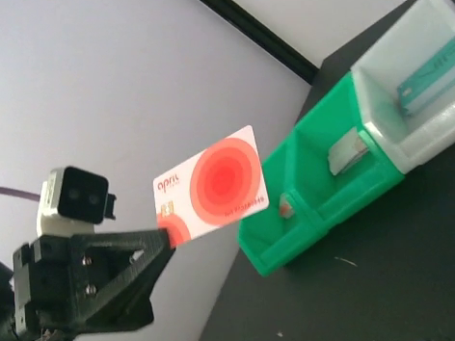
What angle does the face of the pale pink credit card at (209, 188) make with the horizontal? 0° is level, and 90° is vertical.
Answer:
37 deg
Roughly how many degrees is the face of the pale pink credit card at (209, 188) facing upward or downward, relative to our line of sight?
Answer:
17 deg up
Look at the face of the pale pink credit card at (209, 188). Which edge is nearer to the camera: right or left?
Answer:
right
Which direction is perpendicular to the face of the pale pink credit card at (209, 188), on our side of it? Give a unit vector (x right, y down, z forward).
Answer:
(-0.57, -0.27, -0.78)
